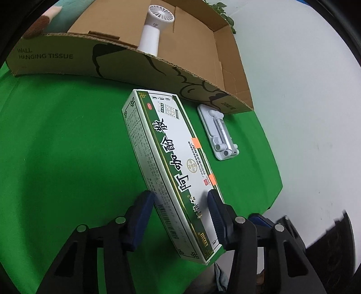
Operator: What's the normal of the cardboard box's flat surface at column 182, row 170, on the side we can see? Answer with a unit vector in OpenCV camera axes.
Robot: [0.62, -0.37, -0.69]
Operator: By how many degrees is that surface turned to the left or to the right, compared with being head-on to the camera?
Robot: 41° right.
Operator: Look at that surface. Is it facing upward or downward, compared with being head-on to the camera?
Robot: Up.
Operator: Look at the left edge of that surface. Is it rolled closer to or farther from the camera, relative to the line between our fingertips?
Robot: Closer.
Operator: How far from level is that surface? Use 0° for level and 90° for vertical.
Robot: 0°.
